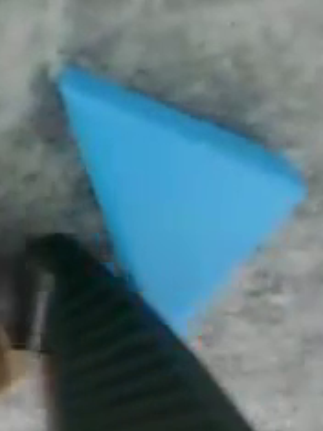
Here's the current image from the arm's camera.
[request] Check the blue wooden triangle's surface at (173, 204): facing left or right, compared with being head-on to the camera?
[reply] Right.
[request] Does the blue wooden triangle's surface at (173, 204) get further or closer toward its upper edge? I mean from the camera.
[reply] Closer.
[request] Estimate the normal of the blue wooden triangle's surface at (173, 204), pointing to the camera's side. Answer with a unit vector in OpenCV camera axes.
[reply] x=0.15, y=0.62, z=-0.77
